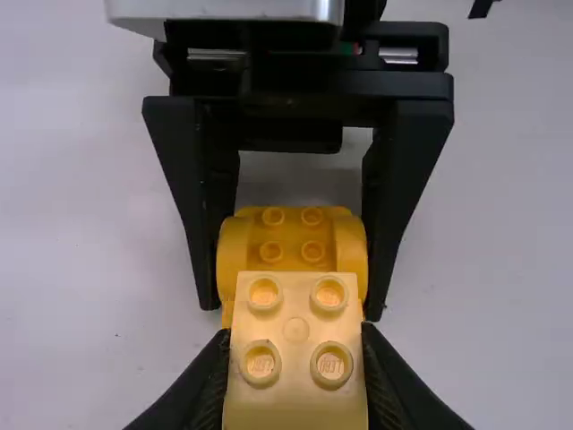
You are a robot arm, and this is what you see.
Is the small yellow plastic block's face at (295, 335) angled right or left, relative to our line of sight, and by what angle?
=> Left by 2 degrees.
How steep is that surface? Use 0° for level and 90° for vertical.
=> 4 degrees.
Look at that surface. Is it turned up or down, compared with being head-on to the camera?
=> Up.
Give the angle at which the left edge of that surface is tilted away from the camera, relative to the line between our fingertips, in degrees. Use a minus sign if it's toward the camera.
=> 1
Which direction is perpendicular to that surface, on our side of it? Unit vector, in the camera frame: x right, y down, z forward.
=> x=-0.05, y=-0.49, z=-0.87
